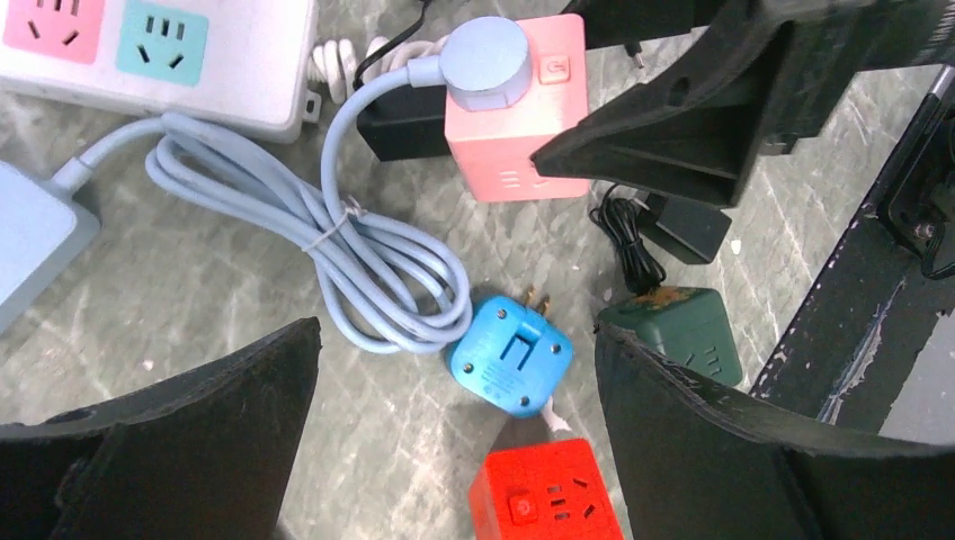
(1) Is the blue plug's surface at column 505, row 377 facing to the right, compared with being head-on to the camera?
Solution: Yes
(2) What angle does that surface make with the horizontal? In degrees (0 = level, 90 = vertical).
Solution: 4°
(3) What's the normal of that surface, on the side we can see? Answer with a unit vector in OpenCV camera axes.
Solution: x=0.26, y=0.06, z=-0.96
